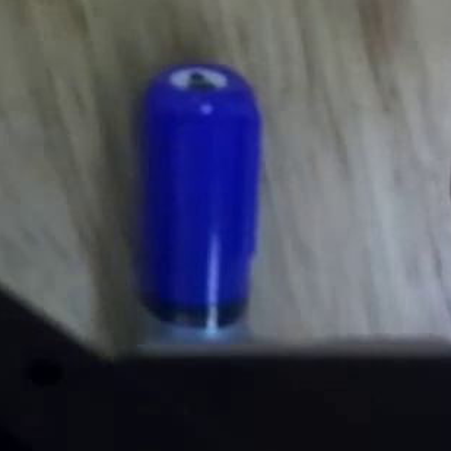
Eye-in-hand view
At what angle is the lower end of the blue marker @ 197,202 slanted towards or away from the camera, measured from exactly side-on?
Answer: Away by 25 deg.
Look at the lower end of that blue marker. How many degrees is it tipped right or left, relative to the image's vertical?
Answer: Left by 2 deg.
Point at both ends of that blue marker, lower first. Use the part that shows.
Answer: 191,347 and 201,64
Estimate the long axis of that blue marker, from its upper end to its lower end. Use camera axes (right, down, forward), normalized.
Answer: [-0.06, 0.90, 0.44]
